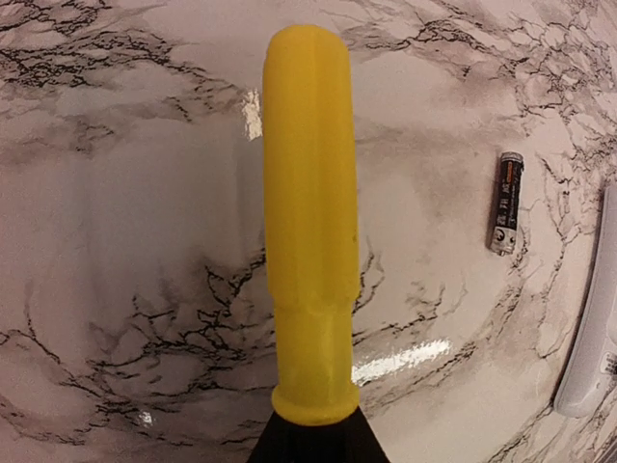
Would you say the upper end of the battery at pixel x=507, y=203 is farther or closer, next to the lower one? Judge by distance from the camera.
Farther
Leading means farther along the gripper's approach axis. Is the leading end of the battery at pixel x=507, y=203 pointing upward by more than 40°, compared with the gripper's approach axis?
Yes
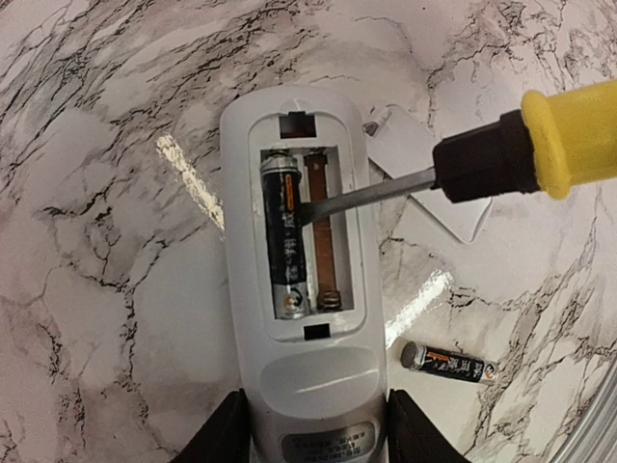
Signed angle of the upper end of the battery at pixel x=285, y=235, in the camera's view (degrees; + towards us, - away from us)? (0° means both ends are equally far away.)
-5
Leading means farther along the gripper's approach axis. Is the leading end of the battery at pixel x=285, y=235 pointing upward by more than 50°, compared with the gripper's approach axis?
Yes
